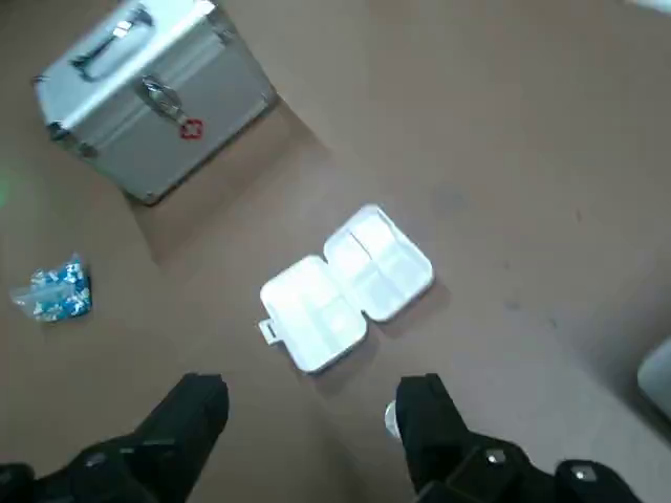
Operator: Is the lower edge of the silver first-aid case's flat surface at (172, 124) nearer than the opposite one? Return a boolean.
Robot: False
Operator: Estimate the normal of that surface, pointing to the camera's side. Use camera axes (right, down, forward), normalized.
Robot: (0.53, 0.64, -0.56)
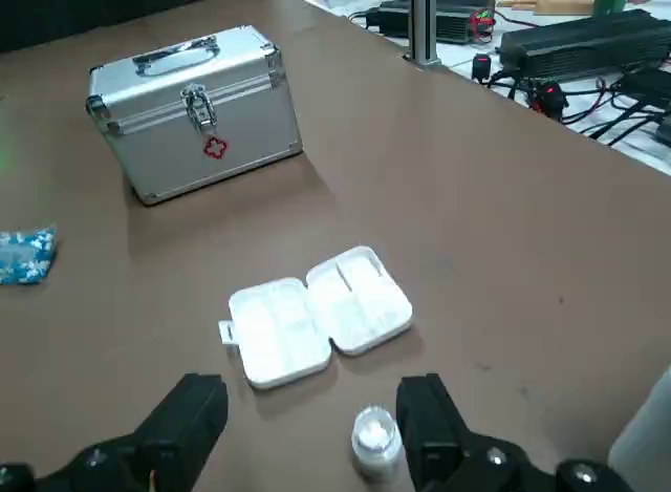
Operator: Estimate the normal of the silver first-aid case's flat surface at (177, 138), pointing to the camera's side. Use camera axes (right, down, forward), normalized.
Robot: (0.38, 0.58, -0.72)
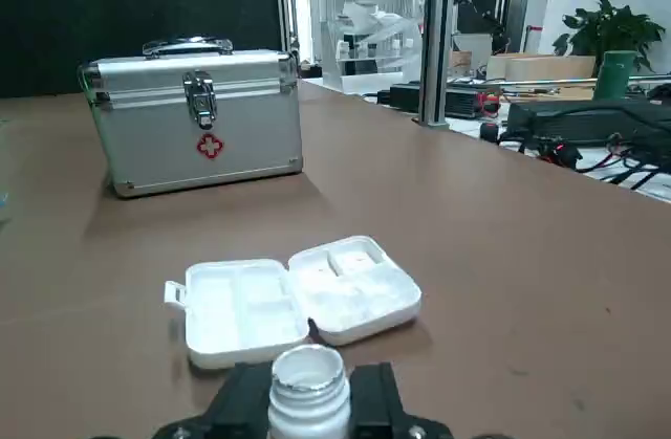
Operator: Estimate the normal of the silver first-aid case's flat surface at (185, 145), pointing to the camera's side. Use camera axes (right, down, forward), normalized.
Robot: (0.34, 0.37, -0.86)
